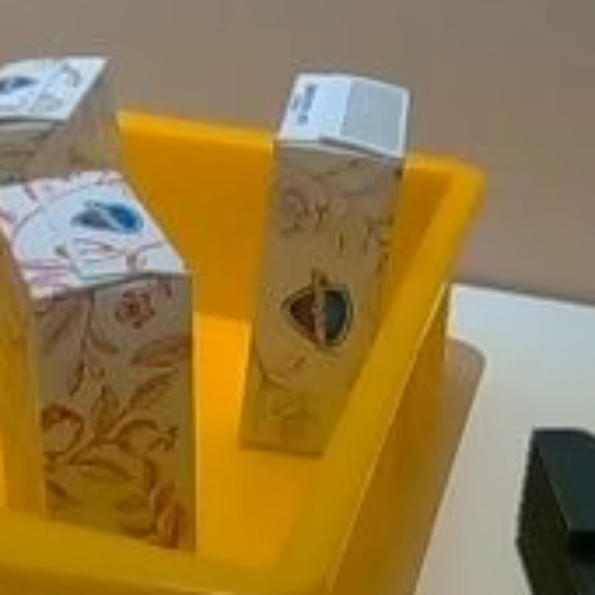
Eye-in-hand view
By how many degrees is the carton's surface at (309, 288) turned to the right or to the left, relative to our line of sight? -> to the left by 12°
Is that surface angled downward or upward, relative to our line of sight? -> downward
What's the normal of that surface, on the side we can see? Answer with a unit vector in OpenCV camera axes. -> (-0.19, 0.42, -0.88)
